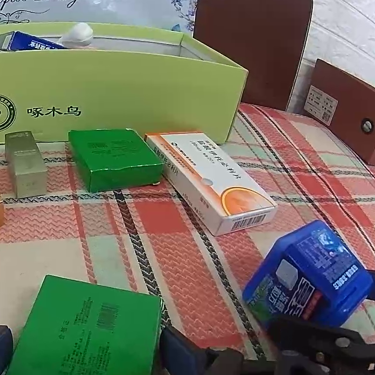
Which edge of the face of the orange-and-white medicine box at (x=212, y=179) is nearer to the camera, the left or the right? left
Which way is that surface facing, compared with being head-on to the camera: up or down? up
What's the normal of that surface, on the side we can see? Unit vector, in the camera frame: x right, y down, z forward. [0.29, -0.78, -0.55]
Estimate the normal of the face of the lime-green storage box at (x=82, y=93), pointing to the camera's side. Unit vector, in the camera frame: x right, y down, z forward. [0.35, 0.63, -0.69]
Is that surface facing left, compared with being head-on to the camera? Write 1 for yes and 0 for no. 0
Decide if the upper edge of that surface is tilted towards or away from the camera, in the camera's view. towards
